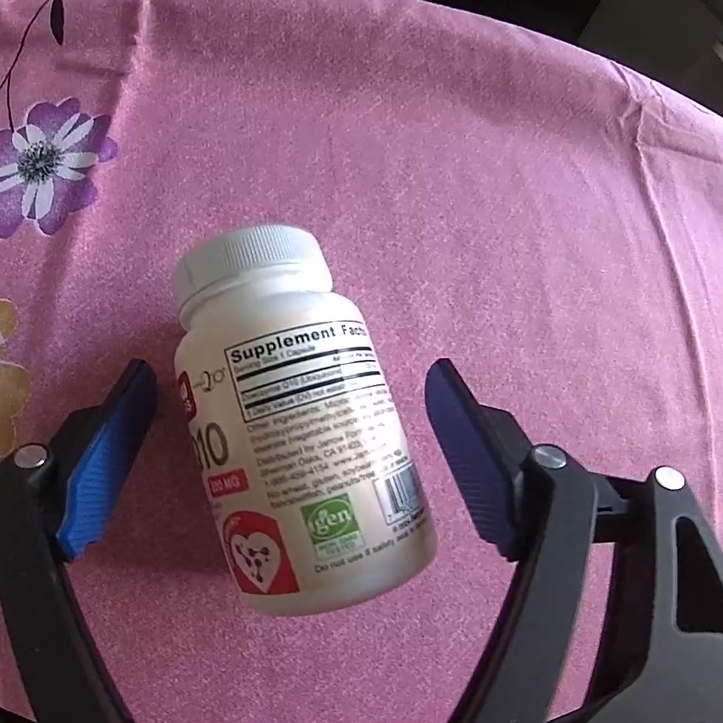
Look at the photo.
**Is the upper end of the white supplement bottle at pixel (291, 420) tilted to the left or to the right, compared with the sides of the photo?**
Left.

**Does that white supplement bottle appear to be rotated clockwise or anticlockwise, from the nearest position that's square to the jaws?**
Anticlockwise.

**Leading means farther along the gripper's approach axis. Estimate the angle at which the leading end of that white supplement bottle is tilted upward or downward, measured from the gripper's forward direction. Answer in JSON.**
{"direction": "up", "degrees": 46}

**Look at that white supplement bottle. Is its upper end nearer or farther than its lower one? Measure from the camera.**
Farther.

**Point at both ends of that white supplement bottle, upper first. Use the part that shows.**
(236, 230) and (350, 605)

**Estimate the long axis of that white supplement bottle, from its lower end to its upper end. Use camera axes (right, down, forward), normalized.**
(-0.33, -0.92, 0.20)

